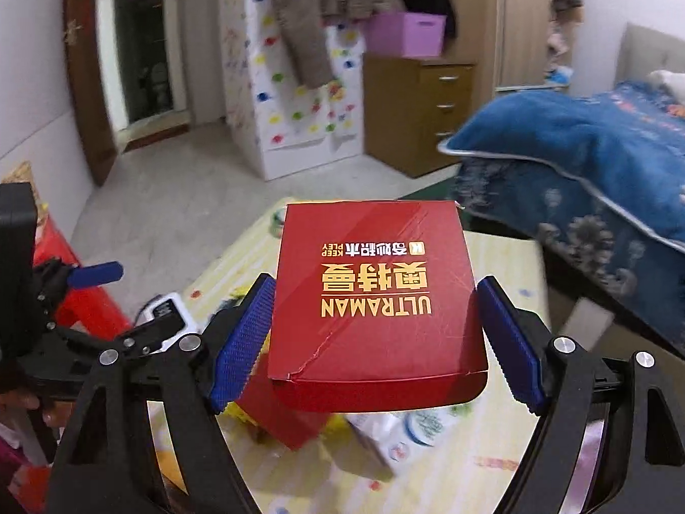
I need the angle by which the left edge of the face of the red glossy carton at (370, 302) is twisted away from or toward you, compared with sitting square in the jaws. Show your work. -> Normal (right, down, forward): (-0.02, -0.51, -0.86)
Line between the fingertips: (0.99, 0.01, -0.11)
Result: 4° toward.
